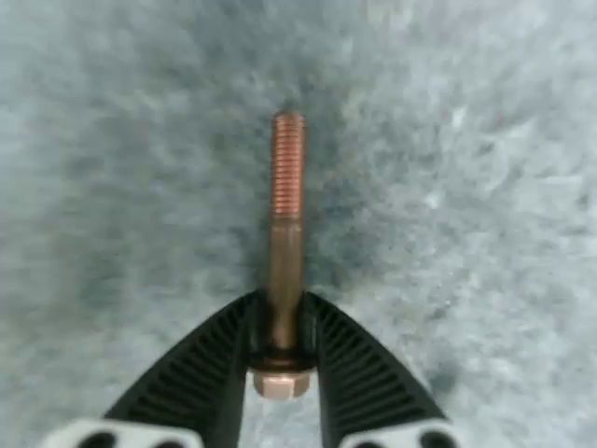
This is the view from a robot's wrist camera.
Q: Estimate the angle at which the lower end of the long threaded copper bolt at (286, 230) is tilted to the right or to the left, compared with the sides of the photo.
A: 2° left
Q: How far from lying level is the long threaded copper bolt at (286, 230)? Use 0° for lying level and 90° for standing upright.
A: 11°
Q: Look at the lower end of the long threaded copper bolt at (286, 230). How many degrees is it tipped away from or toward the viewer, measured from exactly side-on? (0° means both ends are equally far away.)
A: 12° toward
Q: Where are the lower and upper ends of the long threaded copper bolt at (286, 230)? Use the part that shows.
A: (281, 348) and (290, 112)
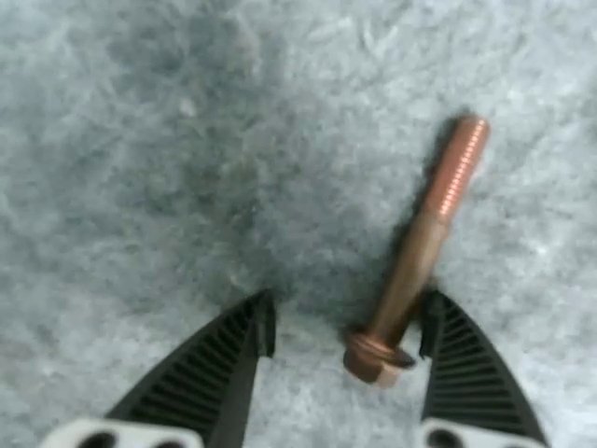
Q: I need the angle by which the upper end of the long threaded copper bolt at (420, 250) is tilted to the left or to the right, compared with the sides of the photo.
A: 24° right
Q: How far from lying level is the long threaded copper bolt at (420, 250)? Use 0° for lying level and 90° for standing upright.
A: 1°
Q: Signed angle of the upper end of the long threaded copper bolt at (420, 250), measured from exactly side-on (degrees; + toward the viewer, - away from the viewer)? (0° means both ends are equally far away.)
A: 0
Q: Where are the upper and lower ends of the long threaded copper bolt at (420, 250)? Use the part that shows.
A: (479, 117) and (363, 380)
